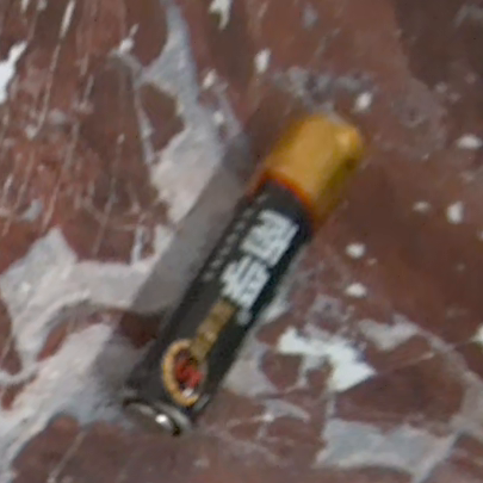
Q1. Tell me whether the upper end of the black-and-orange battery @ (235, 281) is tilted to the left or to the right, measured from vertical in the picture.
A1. To the right

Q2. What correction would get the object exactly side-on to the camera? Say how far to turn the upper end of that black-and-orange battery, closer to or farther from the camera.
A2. Turn it closer to the camera by 28°

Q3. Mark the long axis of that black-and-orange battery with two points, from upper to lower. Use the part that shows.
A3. (337, 117) and (146, 422)

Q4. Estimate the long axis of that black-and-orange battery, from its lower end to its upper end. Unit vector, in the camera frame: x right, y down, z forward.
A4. [0.43, -0.76, 0.49]

